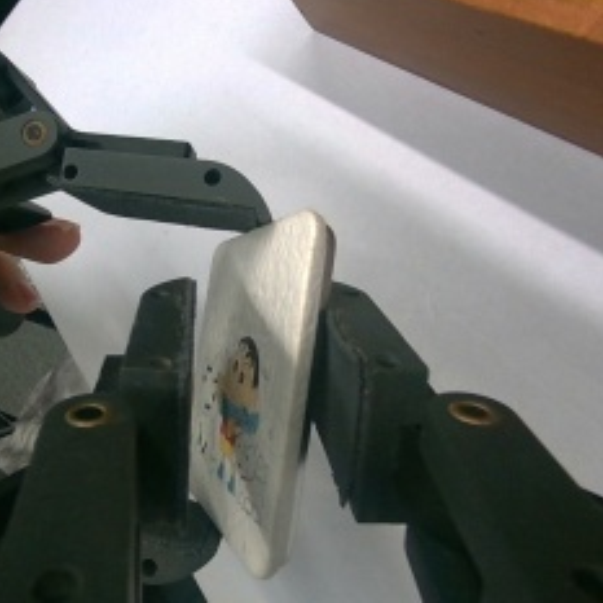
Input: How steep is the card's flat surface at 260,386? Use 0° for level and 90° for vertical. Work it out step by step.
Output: Normal (right, down, forward): [-0.85, -0.15, -0.50]
Up: [-0.45, -0.31, -0.84]
Result: 32°
